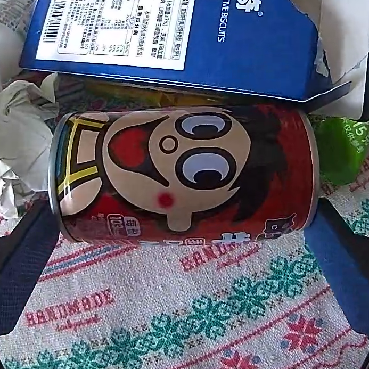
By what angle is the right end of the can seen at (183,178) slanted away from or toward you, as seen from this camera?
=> toward by 1 degree
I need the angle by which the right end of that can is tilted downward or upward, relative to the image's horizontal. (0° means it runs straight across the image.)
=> 0 degrees
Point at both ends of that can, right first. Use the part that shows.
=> (319,174) and (48,175)
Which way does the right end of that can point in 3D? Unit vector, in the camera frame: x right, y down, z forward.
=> x=1.00, y=-0.01, z=-0.01
